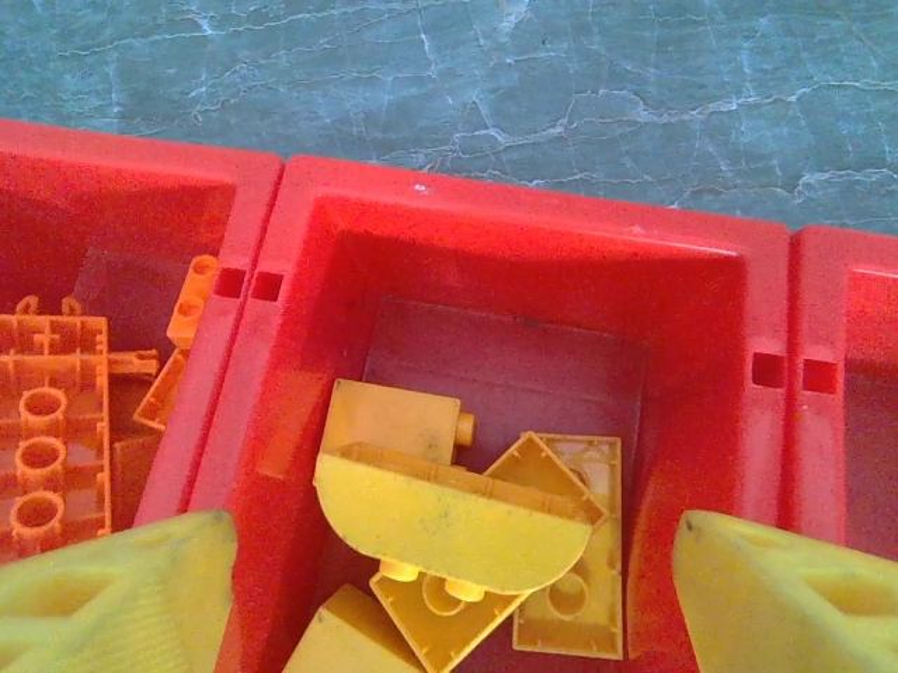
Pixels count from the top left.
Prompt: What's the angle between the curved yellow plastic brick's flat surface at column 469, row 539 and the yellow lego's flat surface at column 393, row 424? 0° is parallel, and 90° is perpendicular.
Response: 19 deg

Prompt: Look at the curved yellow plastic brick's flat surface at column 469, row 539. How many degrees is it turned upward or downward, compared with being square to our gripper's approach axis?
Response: Up by 26 deg

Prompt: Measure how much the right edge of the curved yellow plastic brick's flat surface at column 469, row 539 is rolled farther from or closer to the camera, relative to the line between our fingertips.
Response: Closer by 7 deg

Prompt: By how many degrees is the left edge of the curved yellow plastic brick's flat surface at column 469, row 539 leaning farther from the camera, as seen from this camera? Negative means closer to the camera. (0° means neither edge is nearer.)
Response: 6

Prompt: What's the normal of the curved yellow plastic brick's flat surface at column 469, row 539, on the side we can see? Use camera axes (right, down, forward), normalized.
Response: [-0.13, 0.01, -0.99]

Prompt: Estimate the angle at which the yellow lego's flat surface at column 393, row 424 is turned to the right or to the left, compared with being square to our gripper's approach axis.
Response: Right by 2 deg

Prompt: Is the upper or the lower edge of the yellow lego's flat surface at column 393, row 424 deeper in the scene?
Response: Upper

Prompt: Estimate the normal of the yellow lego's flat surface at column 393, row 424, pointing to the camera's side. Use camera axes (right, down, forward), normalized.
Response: [0.01, -0.29, -0.96]

